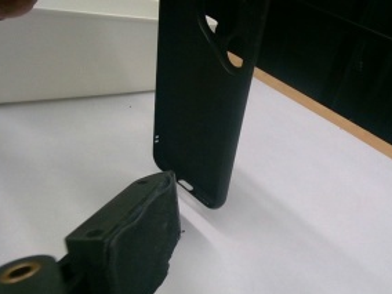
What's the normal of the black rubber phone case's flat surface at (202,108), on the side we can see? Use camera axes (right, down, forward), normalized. [-0.76, 0.25, -0.59]
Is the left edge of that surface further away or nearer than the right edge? Further away
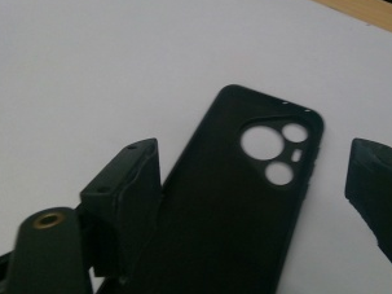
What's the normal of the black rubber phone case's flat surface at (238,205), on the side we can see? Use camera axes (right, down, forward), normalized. [-0.05, -0.54, -0.84]
